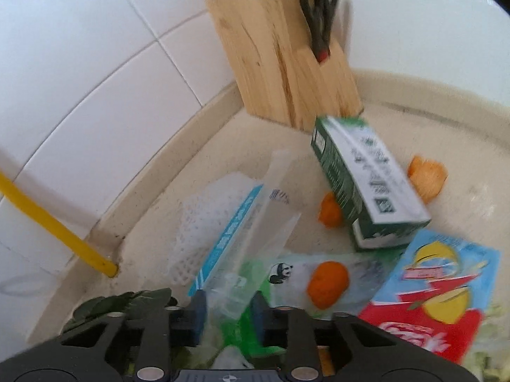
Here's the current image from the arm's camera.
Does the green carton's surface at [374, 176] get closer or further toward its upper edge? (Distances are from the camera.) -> further
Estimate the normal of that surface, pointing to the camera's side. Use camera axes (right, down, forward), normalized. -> (-0.02, -0.69, -0.72)
